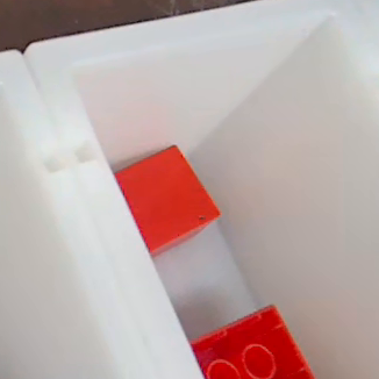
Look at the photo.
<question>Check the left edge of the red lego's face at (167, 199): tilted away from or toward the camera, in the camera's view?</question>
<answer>Toward the camera</answer>
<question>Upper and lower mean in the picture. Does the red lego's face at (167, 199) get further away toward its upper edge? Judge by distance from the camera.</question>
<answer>Yes</answer>
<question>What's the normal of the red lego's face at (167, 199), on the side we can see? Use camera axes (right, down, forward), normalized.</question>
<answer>x=0.54, y=-0.44, z=-0.72</answer>
